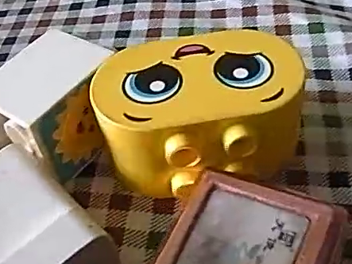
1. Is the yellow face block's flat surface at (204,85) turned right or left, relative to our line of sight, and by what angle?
5° left.
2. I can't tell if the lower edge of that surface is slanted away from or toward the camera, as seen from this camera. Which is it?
Toward the camera.
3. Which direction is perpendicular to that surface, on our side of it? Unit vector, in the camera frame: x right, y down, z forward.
x=-0.10, y=-0.66, z=-0.74
